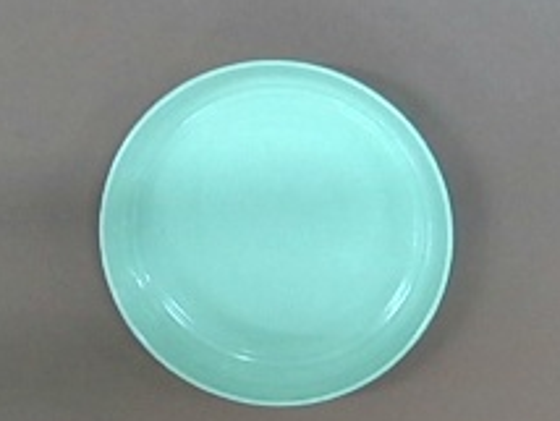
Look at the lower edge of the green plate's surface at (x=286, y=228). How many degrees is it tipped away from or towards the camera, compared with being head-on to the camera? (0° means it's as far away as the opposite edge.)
Away by 10 degrees.
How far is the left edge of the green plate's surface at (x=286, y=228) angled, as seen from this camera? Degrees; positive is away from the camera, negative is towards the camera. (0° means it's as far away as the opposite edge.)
7
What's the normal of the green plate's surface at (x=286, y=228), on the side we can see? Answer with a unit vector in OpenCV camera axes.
x=-0.12, y=0.16, z=-0.98
